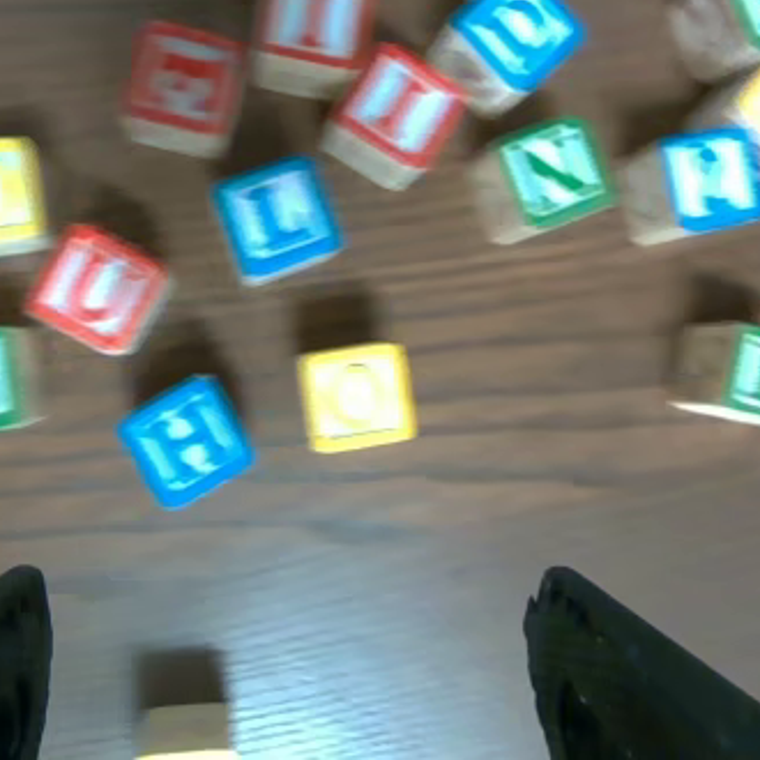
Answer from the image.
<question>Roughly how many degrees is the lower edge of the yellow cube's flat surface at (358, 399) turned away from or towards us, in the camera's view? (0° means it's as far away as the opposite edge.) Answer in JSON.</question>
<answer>{"direction": "away", "degrees": 5}</answer>
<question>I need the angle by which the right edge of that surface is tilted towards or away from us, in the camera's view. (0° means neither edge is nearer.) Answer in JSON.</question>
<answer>{"direction": "away", "degrees": 10}</answer>
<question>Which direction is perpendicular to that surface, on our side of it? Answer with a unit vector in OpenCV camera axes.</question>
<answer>[0.20, 0.07, -0.98]</answer>
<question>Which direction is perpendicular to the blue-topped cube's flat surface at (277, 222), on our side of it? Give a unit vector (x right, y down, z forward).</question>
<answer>[0.19, 0.05, -0.98]</answer>
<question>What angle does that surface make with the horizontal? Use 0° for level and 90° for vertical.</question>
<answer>1 degree</answer>
